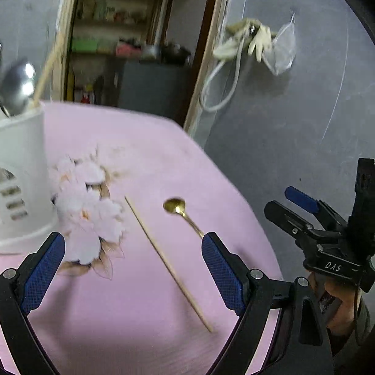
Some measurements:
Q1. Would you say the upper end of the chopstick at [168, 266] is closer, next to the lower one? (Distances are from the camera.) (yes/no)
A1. No

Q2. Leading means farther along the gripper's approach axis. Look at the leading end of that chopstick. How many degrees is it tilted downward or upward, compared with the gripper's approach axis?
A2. 27 degrees upward

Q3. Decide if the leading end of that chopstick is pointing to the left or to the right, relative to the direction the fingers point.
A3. To the left

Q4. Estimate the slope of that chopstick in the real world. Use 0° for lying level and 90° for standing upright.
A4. 1 degree

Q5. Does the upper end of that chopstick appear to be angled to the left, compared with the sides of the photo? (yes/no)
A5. Yes

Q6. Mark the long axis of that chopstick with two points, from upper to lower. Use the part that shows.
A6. [124, 197] and [212, 332]

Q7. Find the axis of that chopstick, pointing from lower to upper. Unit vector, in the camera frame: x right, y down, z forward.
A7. x=-0.60, y=-0.62, z=0.50

